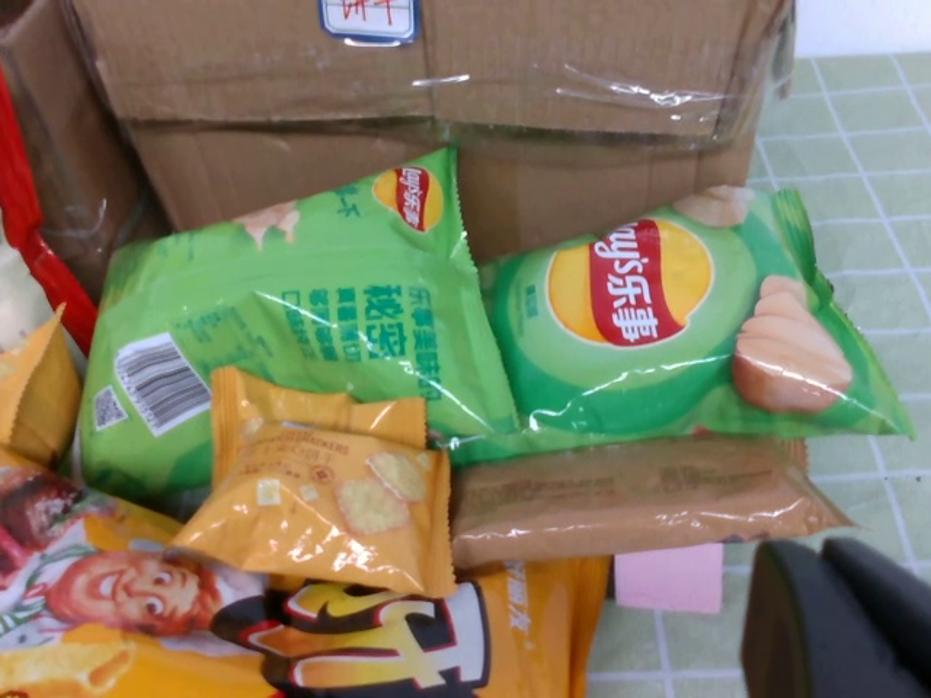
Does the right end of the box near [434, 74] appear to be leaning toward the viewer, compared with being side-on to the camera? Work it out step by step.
Ends: right [782, 72]; left [79, 72]
Axis, left to right (right, down, forward): (0.98, 0.06, -0.18)
Result: Yes.
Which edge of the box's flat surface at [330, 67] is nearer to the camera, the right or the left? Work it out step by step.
Normal (right, down, forward): (-0.18, 0.75, -0.64)
Result: Right.
